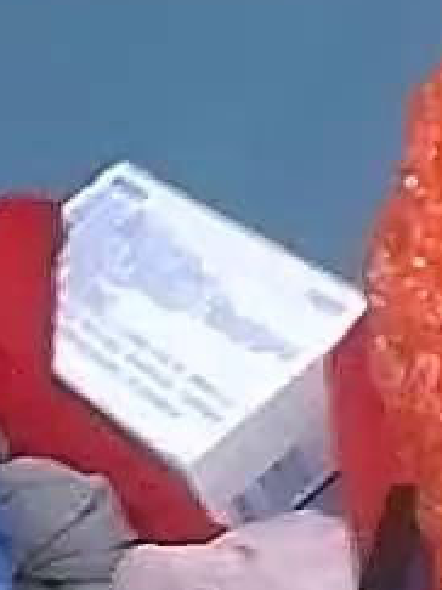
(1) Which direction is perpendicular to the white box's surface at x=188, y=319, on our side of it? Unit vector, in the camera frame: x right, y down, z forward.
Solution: (-0.35, -0.71, -0.61)
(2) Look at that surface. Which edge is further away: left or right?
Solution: the left edge
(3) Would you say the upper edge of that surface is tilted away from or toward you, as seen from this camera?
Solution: away from me
